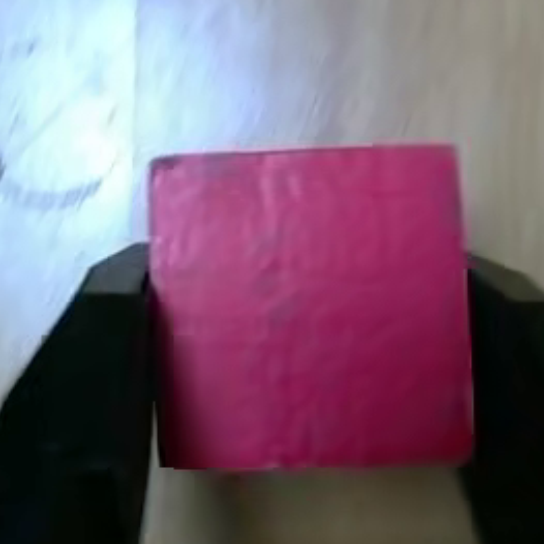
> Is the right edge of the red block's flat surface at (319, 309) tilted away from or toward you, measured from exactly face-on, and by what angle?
4 degrees away.
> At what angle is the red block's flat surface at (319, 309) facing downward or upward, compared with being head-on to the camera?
0 degrees.
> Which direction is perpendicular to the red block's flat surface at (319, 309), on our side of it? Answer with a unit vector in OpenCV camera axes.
(0.01, -0.04, -1.00)
